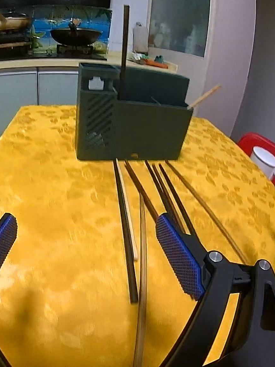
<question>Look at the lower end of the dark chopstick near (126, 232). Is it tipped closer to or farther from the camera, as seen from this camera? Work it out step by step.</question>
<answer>Ends: lower (134, 303); upper (114, 160)
Axis, upper to lower (right, down, forward): x=0.18, y=0.65, z=-0.74
Result: Closer to the camera.</answer>
